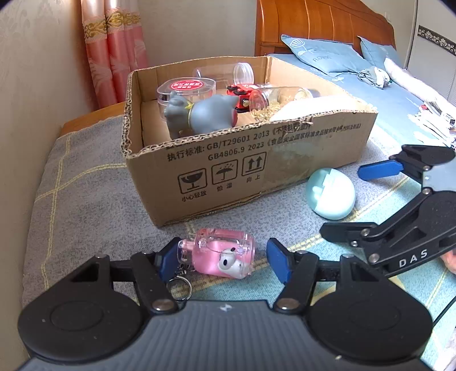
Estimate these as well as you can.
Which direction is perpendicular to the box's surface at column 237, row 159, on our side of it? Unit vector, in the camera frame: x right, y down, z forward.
x=0.39, y=0.66, z=-0.64
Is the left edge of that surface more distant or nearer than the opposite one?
nearer
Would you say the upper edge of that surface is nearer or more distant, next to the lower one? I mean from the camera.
nearer
